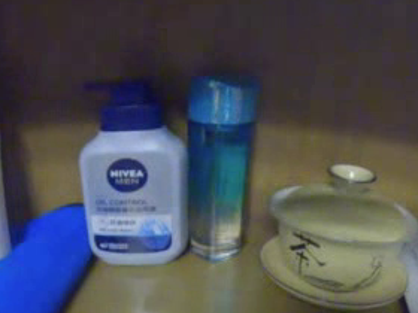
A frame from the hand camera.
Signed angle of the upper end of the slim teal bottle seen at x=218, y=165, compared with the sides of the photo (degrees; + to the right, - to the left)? 4
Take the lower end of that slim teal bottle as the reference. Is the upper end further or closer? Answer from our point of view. closer
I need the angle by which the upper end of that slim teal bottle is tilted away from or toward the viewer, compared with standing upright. away from the viewer by 1 deg
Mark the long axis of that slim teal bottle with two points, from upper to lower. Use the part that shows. x=225, y=74 and x=212, y=260
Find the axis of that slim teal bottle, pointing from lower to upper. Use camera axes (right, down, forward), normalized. (0.03, -0.97, -0.25)
